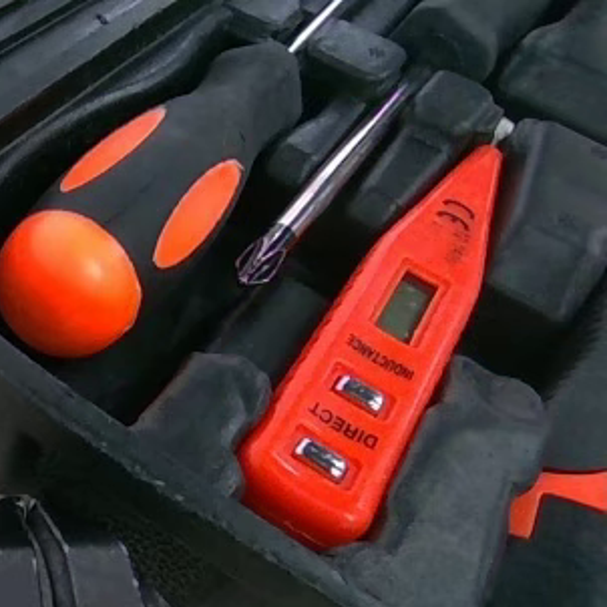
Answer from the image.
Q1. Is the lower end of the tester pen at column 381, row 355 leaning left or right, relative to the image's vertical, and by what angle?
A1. left by 28°

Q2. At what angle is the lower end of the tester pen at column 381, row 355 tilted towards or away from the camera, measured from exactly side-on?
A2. towards by 55°

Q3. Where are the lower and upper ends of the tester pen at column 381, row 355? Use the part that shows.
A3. column 287, row 535 and column 490, row 145

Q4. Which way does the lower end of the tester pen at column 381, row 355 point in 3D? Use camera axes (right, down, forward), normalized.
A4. [-0.31, 0.53, -0.79]

